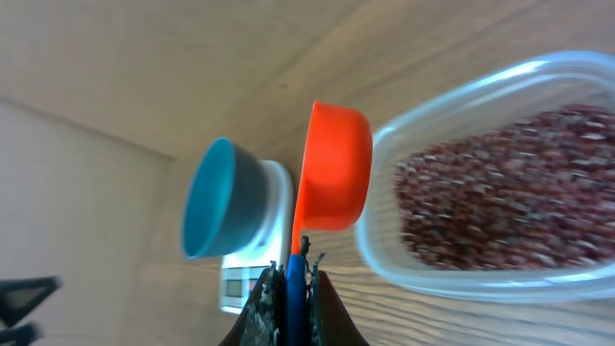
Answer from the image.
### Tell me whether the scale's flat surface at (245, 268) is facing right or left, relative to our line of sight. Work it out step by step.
Normal (right, down, forward): x=-0.77, y=-0.19, z=-0.60
Result: Left.

